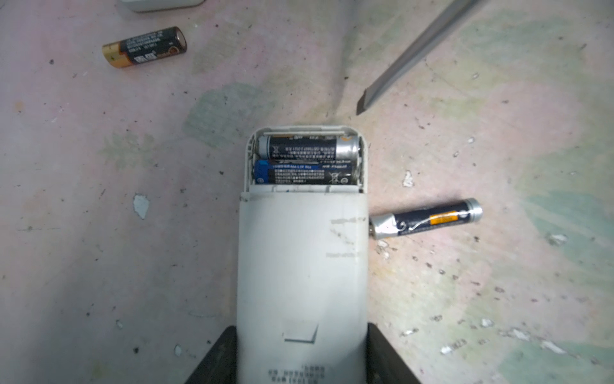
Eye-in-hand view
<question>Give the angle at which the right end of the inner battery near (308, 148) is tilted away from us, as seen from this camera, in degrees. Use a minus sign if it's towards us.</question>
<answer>-1</answer>
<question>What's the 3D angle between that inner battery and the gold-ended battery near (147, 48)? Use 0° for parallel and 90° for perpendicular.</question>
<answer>10 degrees</answer>
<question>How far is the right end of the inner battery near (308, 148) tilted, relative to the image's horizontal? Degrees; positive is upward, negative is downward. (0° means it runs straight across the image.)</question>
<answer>0</answer>
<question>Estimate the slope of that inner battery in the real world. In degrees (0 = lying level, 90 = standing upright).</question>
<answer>4 degrees</answer>
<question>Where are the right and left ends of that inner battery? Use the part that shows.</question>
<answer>(359, 148) and (258, 148)</answer>
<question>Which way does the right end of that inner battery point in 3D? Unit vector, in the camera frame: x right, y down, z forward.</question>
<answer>[1.00, 0.01, -0.03]</answer>
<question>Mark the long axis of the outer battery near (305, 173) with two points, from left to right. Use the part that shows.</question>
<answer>(253, 172) and (357, 173)</answer>
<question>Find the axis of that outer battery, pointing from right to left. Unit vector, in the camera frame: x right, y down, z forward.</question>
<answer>[-1.00, -0.02, 0.03]</answer>
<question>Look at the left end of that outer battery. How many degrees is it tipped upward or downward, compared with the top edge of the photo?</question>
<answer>upward by 1 degree</answer>
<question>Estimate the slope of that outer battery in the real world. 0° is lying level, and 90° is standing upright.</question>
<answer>4 degrees</answer>
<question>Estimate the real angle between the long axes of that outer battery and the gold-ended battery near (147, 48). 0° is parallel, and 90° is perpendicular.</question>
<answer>10 degrees</answer>
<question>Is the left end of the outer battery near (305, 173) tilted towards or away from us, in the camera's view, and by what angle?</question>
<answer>away from us by 2 degrees</answer>
